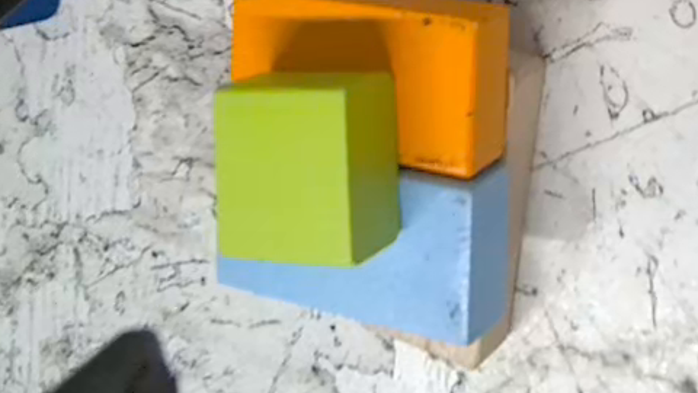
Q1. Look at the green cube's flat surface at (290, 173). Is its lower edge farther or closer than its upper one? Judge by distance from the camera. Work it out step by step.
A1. Normal (right, down, forward): [-0.59, 0.28, -0.76]
Result: Farther

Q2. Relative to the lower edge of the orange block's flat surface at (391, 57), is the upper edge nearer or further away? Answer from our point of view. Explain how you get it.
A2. Normal (right, down, forward): [-0.59, 0.28, -0.76]
Result: Nearer

